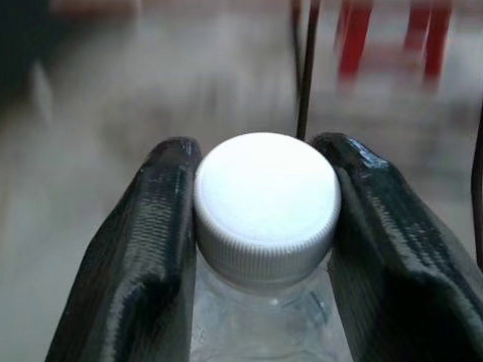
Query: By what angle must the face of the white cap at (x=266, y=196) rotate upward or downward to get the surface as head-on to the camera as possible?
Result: turn it 35° down
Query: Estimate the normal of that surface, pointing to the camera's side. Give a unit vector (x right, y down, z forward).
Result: x=-0.03, y=-0.61, z=-0.79
